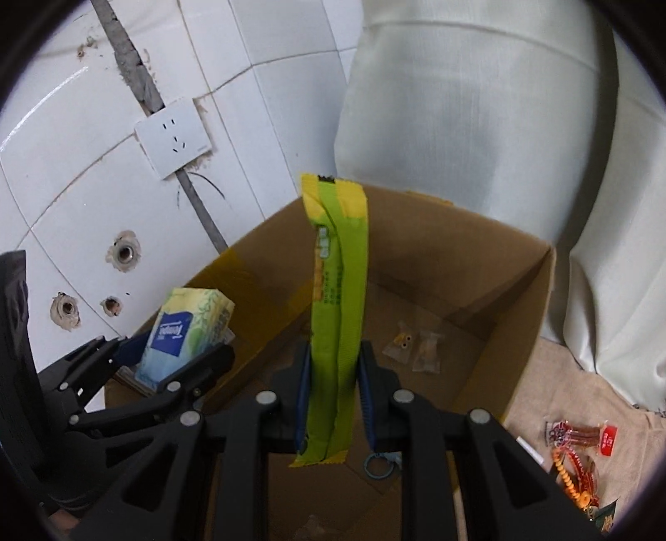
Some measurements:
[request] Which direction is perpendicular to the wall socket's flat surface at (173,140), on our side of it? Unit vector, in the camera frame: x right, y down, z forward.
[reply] x=0.67, y=0.37, z=-0.65
